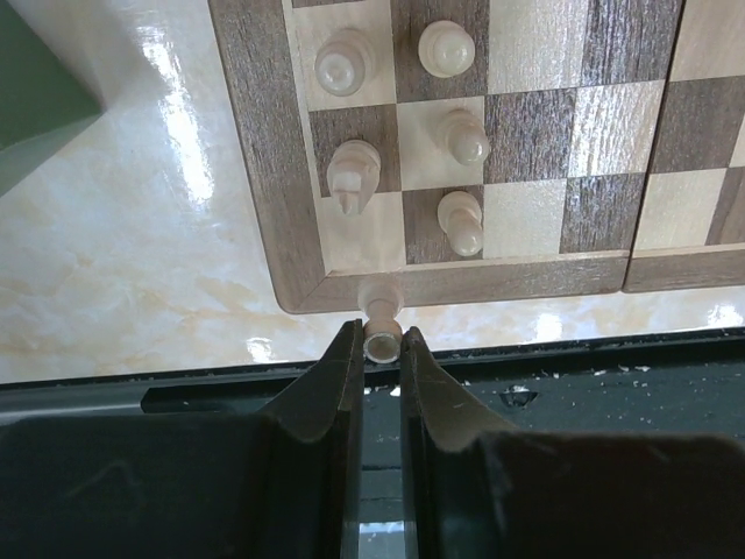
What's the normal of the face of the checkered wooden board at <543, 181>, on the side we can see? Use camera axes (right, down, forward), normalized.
x=-0.03, y=0.50, z=-0.86
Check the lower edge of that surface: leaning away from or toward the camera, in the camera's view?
away
